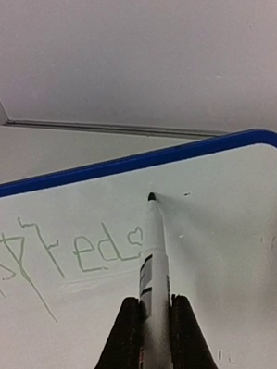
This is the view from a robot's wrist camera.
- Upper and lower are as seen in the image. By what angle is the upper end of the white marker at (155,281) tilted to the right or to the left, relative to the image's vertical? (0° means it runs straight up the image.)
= 2° left
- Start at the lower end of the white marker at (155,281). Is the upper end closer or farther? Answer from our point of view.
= farther
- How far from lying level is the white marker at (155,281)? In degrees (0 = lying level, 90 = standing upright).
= 16°
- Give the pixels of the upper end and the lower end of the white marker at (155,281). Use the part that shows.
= (152,193) and (158,368)
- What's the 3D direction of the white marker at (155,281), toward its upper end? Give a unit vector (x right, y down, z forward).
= [0.03, -0.42, 0.91]
